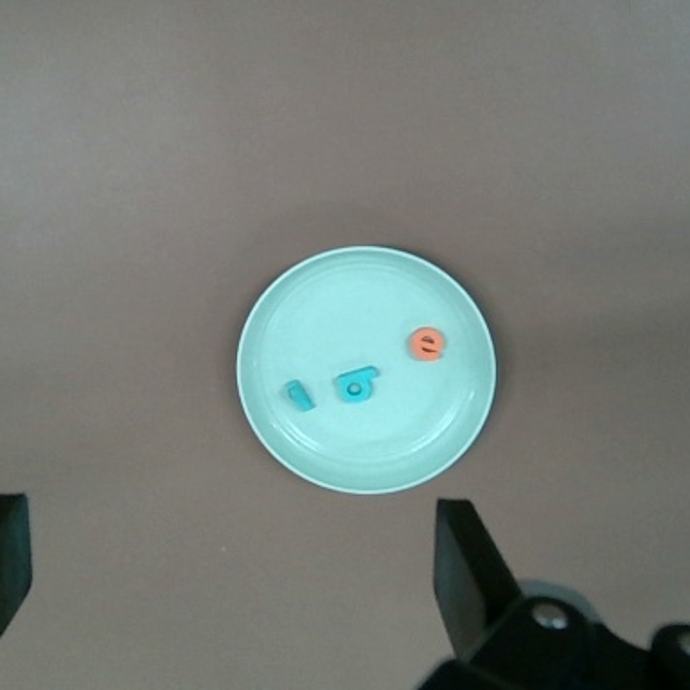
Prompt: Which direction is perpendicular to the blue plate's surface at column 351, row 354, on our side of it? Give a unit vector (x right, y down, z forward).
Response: [-0.01, 0.26, -0.97]

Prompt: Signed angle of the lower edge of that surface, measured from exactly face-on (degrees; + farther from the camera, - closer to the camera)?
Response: 16

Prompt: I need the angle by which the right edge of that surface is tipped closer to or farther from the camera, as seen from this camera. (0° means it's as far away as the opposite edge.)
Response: 0 deg

